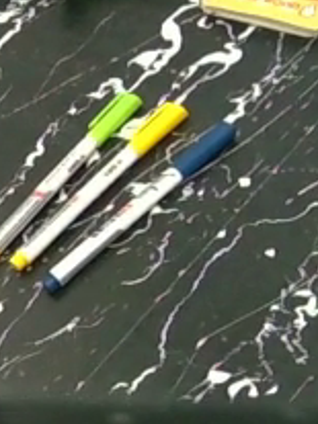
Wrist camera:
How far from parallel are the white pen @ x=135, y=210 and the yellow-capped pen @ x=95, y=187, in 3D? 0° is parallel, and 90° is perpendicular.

4°

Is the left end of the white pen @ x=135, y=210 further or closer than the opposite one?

closer

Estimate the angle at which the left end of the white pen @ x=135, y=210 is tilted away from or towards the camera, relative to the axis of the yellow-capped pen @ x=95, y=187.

1° away

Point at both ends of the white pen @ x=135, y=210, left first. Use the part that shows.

x=43, y=289 and x=233, y=126

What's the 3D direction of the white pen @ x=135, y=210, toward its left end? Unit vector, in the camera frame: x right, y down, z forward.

[-0.70, 0.64, -0.33]

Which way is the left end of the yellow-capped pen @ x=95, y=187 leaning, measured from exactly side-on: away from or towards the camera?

towards

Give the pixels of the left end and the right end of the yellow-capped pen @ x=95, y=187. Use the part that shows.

x=15, y=266 and x=179, y=104

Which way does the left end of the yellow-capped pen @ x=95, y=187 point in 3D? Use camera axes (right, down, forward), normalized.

[-0.64, 0.68, -0.35]

